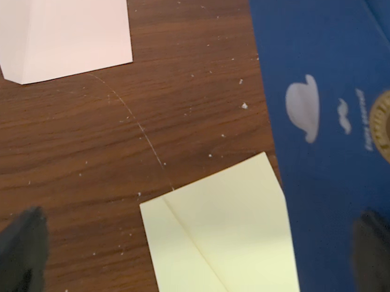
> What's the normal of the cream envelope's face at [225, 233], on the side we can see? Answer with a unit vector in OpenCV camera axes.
[-0.04, -0.27, -0.96]
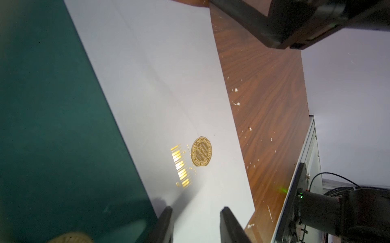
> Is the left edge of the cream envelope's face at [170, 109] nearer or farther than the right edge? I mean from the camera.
Nearer.
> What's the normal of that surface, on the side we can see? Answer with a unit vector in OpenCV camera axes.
[0.66, -0.06, -0.75]
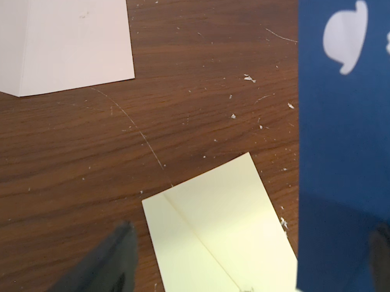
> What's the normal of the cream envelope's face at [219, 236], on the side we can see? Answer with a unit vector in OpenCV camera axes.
[-0.02, -0.31, -0.95]
